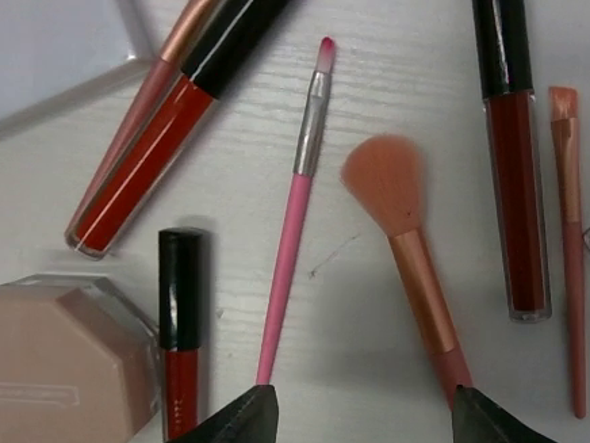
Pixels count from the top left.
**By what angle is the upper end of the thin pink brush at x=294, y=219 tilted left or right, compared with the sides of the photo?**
Right by 11°.

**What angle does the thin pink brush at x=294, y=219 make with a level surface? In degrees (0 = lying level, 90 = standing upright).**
0°.

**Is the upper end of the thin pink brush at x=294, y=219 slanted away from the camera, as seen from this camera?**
No.

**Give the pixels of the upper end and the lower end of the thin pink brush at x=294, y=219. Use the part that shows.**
x=329, y=38 and x=262, y=385

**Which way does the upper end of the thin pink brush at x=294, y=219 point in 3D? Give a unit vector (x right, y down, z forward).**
x=0.20, y=-0.96, z=-0.19

